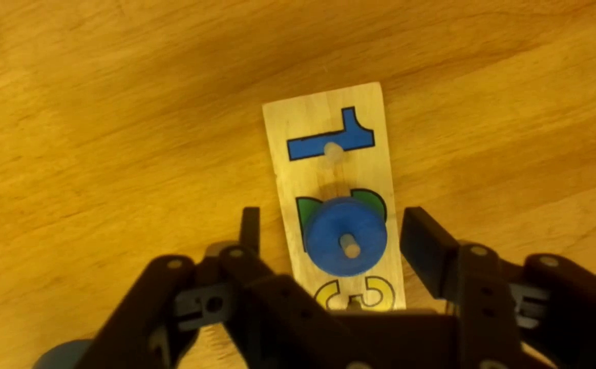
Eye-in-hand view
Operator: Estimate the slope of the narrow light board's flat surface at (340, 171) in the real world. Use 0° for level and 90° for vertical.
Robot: 1°
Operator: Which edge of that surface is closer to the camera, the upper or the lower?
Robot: Upper
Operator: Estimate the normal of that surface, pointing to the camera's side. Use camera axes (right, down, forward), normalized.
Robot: x=0.06, y=0.23, z=-0.97
